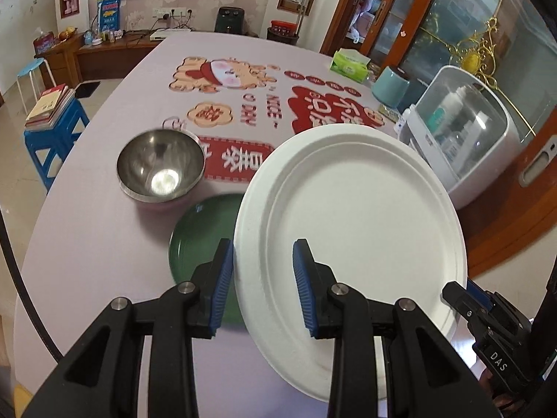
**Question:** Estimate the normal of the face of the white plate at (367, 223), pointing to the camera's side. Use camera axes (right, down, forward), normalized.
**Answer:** (0.18, -0.35, -0.92)

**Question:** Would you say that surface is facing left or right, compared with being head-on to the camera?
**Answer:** right

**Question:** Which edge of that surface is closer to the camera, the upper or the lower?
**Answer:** the lower edge

